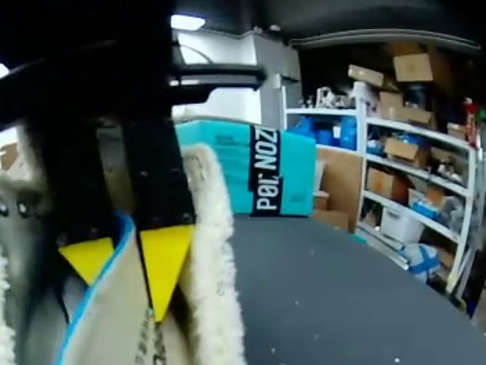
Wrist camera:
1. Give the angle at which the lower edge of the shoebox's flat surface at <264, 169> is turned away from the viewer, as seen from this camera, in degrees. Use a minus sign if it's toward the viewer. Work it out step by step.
Normal (right, down, forward): x=0.51, y=0.15, z=-0.85
Result: 8
